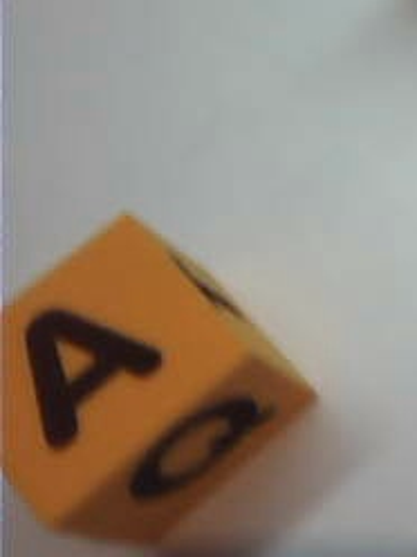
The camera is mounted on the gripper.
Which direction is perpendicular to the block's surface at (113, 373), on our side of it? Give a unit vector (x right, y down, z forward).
(-0.35, -0.30, -0.89)
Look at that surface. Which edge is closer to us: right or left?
The right edge.
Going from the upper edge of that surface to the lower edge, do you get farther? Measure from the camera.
Nope.
